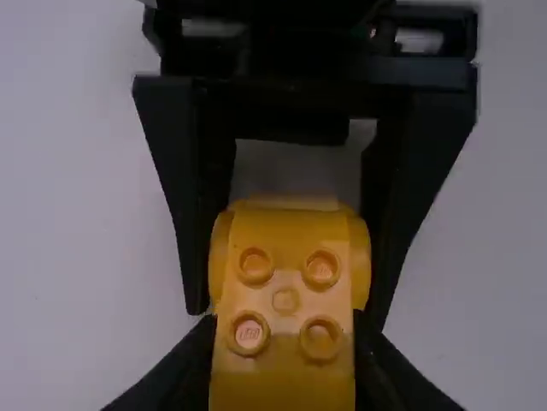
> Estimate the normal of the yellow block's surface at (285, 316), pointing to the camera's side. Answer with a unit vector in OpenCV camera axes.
(-0.03, -0.45, -0.89)
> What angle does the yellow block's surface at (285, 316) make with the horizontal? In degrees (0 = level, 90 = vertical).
1 deg
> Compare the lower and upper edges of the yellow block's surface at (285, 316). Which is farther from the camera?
the upper edge
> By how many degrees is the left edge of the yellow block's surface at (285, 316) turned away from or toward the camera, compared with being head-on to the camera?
0 deg
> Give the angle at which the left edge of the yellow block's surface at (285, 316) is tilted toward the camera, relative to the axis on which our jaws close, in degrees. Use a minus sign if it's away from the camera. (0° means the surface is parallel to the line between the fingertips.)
0
